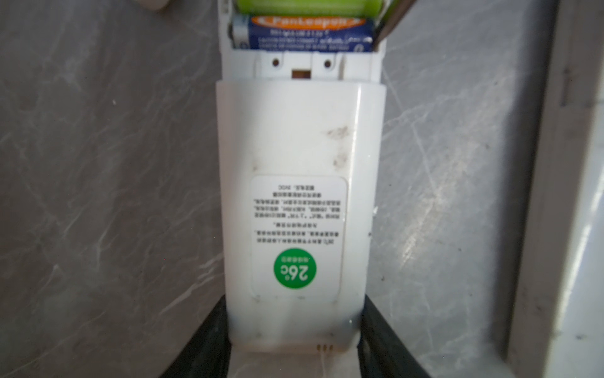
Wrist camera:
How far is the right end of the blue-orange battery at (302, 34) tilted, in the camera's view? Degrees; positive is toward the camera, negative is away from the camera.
0
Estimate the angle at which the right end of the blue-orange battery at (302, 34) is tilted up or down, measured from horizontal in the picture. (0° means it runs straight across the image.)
Down by 1 degree
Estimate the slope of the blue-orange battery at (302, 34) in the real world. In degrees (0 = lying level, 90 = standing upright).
7 degrees
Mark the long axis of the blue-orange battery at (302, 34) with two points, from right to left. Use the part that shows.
(374, 35) and (232, 33)
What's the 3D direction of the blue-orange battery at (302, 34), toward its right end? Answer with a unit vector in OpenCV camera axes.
x=1.00, y=0.03, z=0.01
